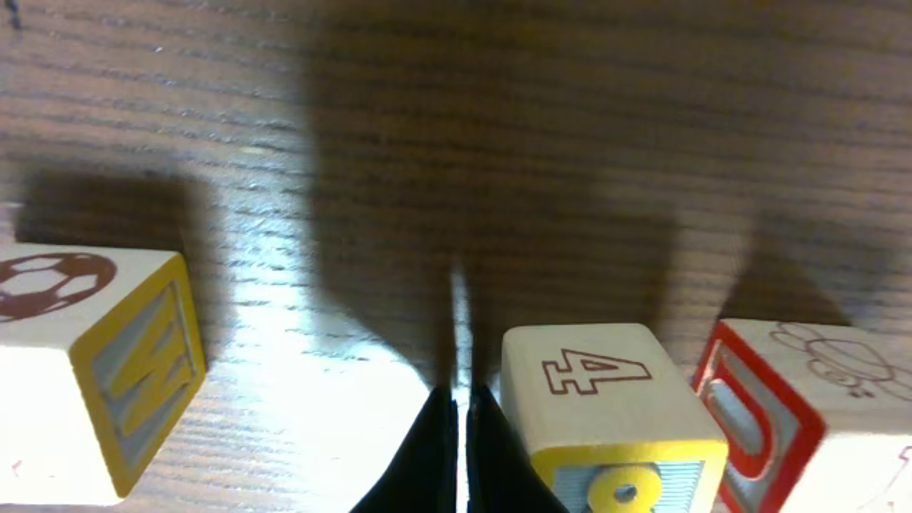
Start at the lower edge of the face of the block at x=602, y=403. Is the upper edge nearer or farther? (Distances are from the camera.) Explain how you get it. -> Normal (right, down, forward): x=0.00, y=-0.90, z=-0.44
Result: farther
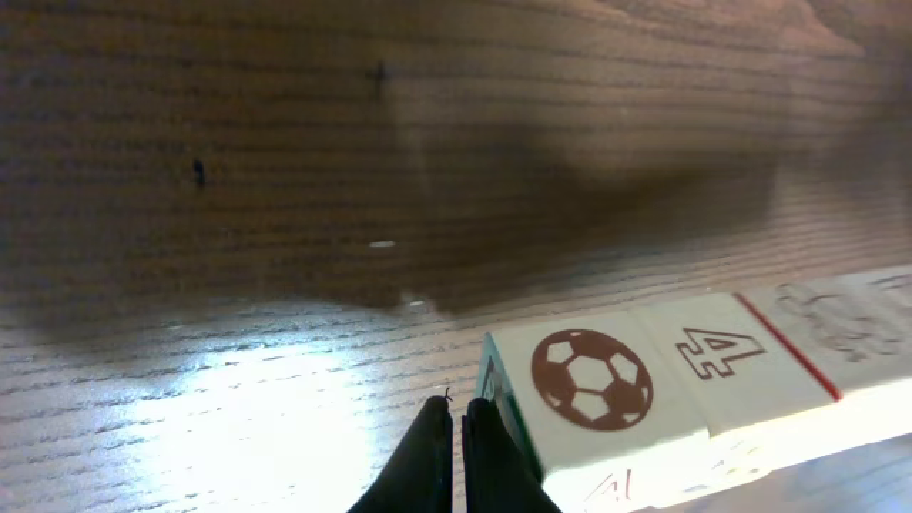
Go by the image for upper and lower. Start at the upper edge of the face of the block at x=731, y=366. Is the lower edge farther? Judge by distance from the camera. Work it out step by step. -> Normal (right, down, forward): x=0.10, y=-0.77, z=-0.63
Result: no
